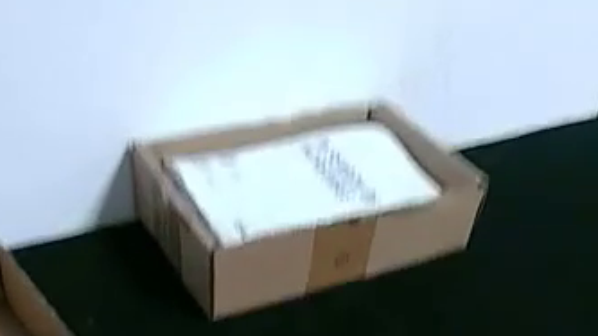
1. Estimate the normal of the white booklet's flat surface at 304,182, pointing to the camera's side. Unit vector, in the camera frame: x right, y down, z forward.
x=0.10, y=-0.84, z=-0.53
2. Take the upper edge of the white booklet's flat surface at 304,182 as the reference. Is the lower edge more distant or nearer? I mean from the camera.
nearer
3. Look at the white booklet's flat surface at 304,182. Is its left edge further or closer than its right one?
closer
